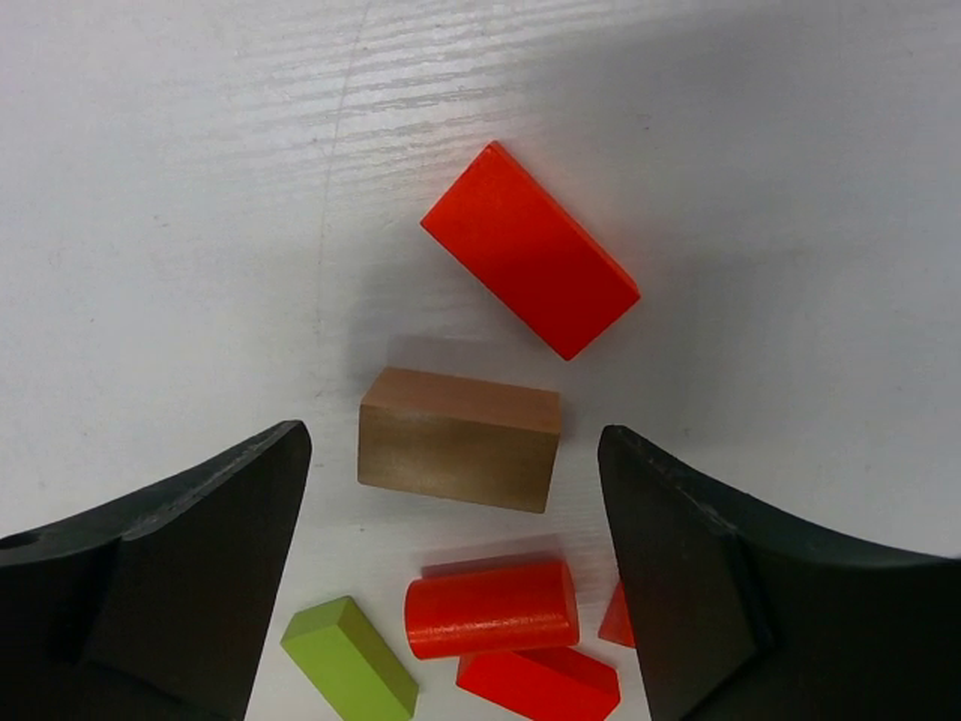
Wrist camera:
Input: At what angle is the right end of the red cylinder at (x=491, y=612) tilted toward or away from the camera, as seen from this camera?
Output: 11° toward
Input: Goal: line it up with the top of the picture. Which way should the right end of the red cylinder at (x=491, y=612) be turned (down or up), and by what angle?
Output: turn it 8° down
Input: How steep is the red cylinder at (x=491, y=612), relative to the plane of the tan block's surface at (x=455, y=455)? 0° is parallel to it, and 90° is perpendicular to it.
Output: 3°
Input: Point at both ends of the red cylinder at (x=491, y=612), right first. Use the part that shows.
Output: (x=576, y=600) and (x=405, y=624)
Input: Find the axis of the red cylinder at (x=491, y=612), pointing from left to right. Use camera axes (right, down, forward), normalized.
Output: [0.97, -0.20, -0.13]
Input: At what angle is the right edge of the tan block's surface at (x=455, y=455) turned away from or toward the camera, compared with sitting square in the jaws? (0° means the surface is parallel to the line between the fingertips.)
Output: 7° toward
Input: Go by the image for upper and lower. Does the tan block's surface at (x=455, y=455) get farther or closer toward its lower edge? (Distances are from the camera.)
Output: farther
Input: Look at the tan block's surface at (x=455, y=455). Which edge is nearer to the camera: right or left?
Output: right
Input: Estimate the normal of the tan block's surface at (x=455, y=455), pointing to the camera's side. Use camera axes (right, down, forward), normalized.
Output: [-0.11, 0.34, -0.93]
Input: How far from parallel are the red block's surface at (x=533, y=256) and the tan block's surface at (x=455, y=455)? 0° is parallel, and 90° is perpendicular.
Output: 3°
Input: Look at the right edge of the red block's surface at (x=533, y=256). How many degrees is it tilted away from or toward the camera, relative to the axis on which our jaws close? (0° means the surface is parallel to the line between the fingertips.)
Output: 7° toward
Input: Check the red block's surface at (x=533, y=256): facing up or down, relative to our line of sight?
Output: down
